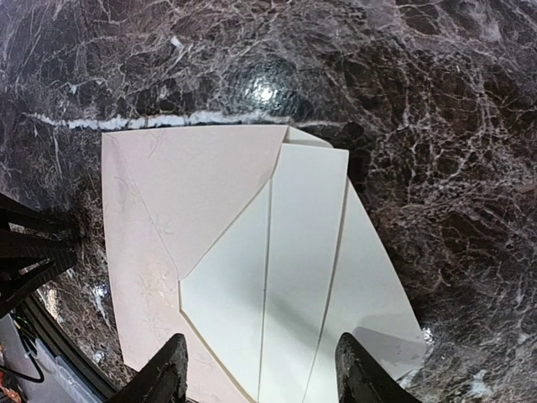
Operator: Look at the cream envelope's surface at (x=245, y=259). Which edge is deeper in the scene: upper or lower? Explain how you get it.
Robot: Normal (right, down, forward): x=-0.37, y=0.12, z=-0.92
Result: the lower edge
